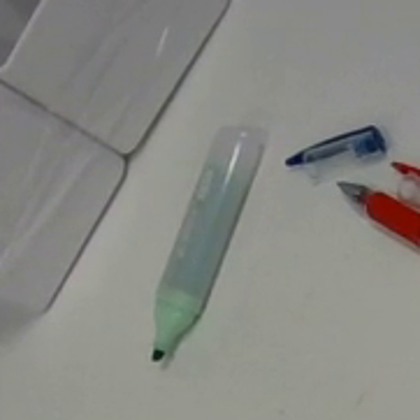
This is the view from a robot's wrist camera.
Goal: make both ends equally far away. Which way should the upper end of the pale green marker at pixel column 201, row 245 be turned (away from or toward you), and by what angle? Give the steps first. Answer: Ends: upper column 248, row 125; lower column 156, row 359
Axis, lower to upper (right, down, forward): x=0.39, y=-0.91, z=0.14
Result: turn it 6° toward me
